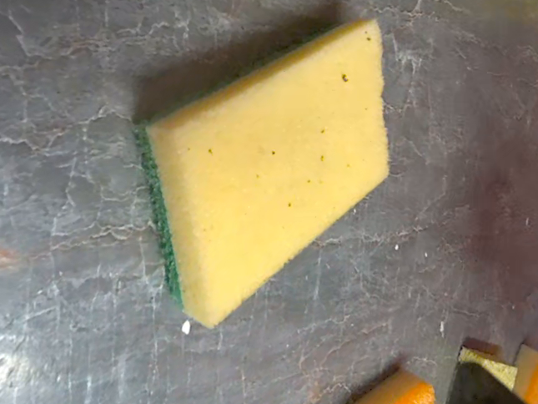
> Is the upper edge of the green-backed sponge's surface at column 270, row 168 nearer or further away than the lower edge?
Nearer
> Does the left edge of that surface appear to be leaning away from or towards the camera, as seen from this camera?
Towards
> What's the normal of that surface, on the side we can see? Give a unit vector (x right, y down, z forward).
(0.75, 0.26, -0.61)
